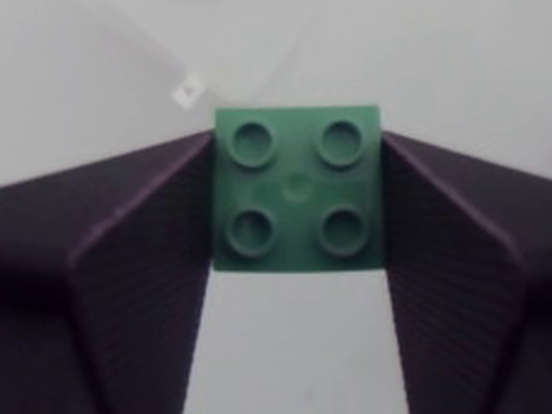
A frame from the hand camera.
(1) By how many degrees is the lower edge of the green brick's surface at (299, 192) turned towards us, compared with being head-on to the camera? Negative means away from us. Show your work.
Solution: Normal (right, down, forward): [-0.08, -0.02, -1.00]
Result: 3
